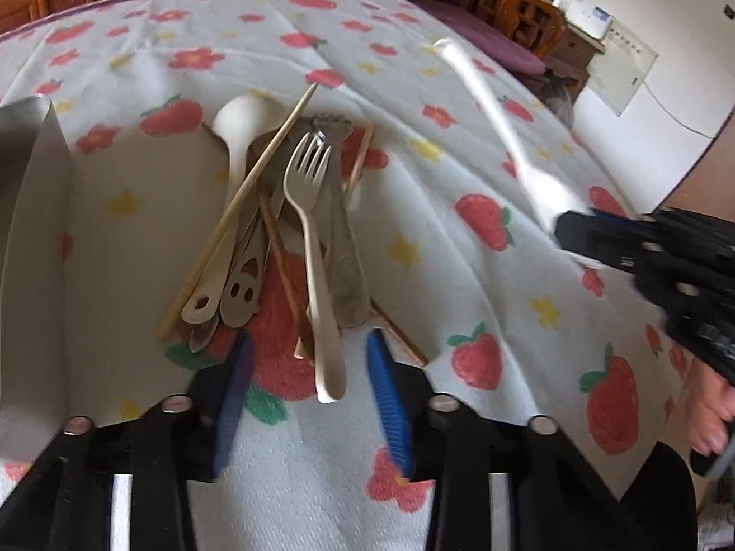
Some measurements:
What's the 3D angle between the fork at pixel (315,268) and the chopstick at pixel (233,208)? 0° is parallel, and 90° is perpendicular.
31°

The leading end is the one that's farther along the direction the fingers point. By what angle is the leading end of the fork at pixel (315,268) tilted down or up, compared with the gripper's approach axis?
34° up

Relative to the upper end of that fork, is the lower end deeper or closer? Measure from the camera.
Closer

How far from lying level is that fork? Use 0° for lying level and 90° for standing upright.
8°

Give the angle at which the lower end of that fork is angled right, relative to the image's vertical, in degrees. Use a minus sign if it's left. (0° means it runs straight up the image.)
8

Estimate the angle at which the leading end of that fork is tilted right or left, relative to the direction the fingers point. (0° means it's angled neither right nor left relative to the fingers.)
7° left

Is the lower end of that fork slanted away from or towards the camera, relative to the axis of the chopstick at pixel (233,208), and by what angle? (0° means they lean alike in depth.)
16° towards

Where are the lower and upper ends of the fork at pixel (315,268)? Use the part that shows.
(335,401) and (295,135)

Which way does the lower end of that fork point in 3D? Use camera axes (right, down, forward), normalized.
x=0.21, y=0.80, z=-0.56

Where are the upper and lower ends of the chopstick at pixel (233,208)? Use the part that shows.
(317,84) and (159,338)

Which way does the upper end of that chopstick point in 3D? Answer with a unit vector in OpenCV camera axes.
x=0.31, y=-0.85, z=0.42

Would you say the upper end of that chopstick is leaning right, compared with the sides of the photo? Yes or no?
Yes

